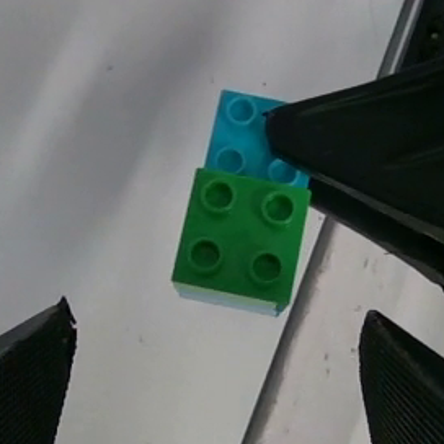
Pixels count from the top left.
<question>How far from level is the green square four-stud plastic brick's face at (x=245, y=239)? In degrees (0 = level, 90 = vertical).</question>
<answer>50 degrees</answer>
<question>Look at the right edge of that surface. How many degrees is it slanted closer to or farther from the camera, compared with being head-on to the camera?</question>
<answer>0 degrees</answer>
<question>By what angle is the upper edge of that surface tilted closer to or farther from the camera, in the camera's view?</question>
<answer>farther from the camera by 10 degrees</answer>
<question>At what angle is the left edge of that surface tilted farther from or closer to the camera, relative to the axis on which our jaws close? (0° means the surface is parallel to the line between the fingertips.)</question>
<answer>farther from the camera by 1 degree</answer>
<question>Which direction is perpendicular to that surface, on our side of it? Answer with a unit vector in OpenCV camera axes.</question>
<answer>x=-0.04, y=-0.20, z=-0.98</answer>
